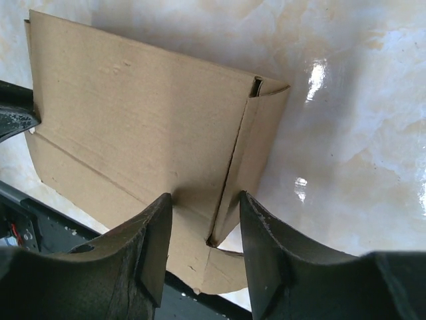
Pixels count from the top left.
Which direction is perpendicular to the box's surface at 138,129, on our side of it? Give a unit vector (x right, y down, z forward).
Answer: (-0.51, 0.24, -0.82)
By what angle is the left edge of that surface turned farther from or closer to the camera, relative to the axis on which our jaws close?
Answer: 31° farther
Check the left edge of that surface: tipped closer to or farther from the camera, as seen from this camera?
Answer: Farther
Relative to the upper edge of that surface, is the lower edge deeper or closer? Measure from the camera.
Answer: Deeper
